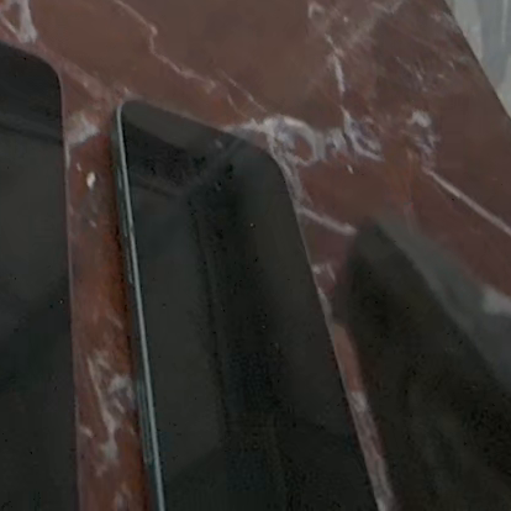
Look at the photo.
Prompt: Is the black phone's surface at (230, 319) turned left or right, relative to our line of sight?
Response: right

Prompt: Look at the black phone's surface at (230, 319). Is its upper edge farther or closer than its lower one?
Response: farther

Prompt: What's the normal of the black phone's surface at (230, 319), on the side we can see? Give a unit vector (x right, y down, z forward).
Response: (0.59, -0.49, -0.65)

